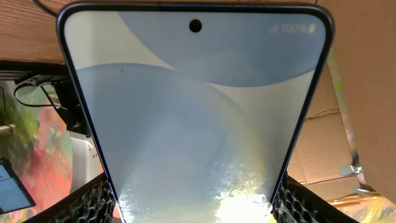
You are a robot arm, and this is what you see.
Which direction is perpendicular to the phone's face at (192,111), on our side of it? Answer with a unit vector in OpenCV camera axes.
[-0.01, 0.50, -0.87]

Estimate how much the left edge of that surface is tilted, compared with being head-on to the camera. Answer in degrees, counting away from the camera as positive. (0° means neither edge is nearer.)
2

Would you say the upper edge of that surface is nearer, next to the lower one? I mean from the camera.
yes

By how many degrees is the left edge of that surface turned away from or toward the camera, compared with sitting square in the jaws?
0°

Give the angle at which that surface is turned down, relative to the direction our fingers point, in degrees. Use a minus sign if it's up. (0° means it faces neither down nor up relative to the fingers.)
4

